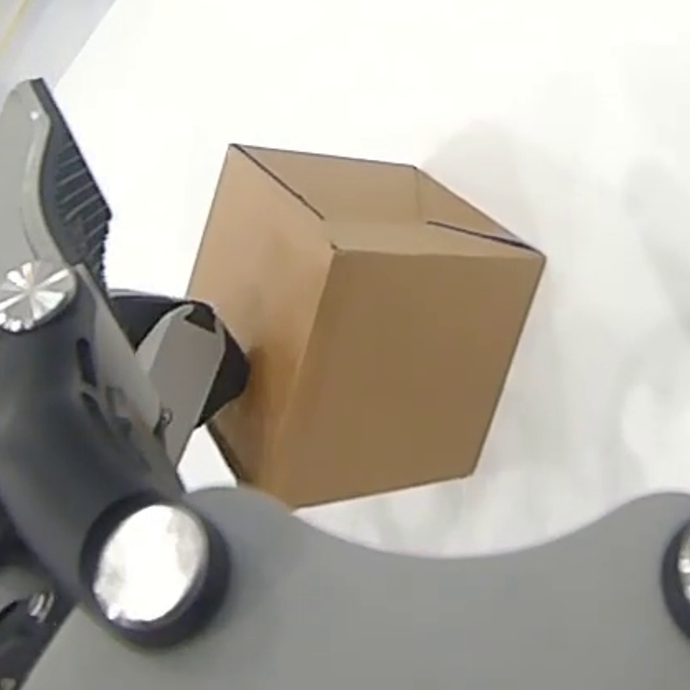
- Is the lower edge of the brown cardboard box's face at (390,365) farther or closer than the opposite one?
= farther
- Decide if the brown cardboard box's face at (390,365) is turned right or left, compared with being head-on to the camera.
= right
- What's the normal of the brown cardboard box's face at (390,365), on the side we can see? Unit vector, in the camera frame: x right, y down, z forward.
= x=0.42, y=0.52, z=-0.74
